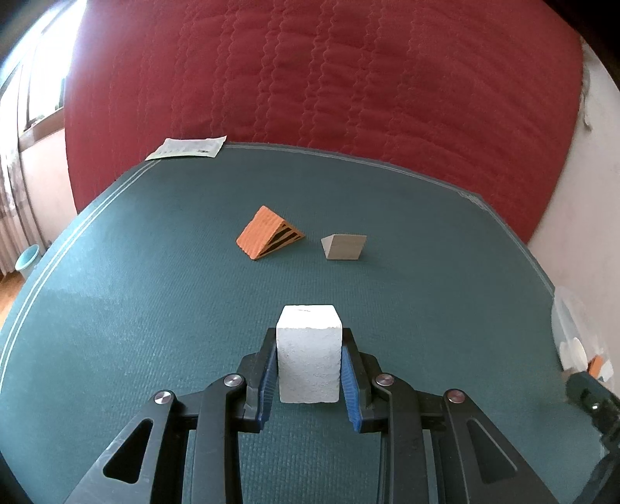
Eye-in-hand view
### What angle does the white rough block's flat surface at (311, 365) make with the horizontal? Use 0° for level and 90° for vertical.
53°.

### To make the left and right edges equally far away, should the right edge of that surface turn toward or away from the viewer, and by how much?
Turn it toward the viewer by 2°.

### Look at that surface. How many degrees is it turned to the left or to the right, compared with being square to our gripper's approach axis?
Right by 2°.

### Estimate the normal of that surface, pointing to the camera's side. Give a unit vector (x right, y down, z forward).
[0.03, 0.05, -1.00]

